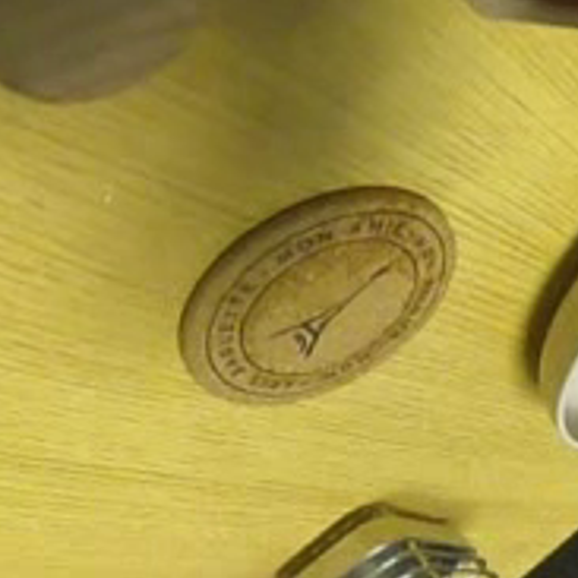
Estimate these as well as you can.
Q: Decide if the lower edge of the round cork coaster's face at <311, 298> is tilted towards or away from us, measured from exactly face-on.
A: Away from us
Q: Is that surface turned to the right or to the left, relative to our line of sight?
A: To the right
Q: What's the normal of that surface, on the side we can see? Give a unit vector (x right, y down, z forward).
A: [0.47, 0.61, -0.63]
